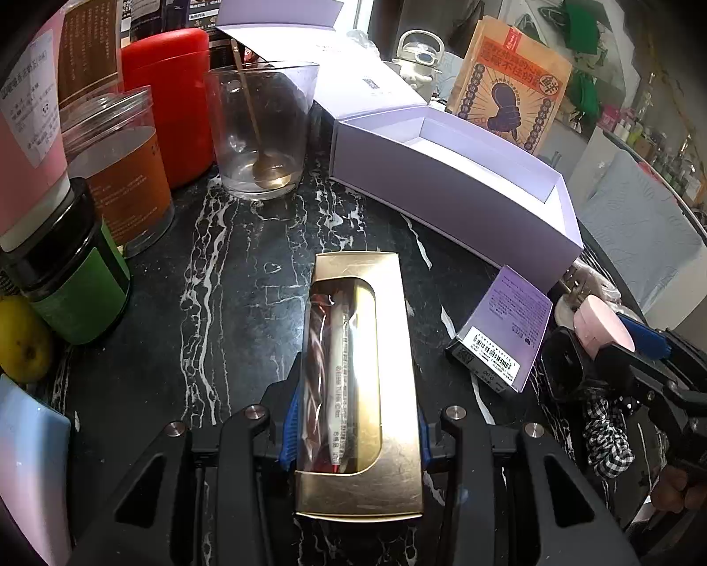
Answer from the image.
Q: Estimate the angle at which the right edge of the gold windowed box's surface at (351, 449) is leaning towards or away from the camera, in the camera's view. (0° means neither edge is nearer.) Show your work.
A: Normal (right, down, forward): [-0.09, -0.68, -0.73]
Result: Towards the camera by 6 deg.
